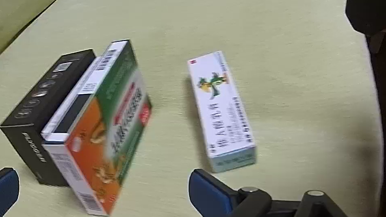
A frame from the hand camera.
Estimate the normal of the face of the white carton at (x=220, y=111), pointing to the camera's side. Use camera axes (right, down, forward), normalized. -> (-0.21, -0.65, -0.73)
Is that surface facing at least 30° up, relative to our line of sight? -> yes
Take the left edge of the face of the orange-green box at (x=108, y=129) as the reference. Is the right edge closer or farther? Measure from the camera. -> farther
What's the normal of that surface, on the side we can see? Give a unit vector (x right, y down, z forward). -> (0.98, -0.05, -0.21)
